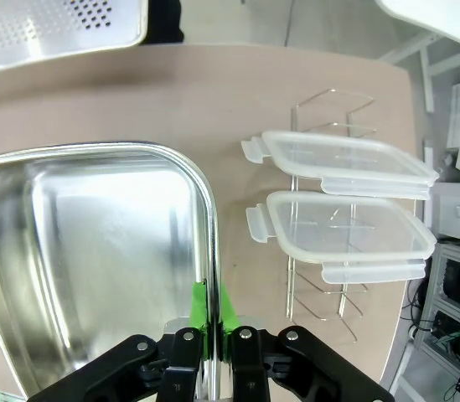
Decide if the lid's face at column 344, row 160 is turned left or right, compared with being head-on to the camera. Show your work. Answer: Normal (right, down, forward): [0.07, -0.90, -0.42]
Result: Right
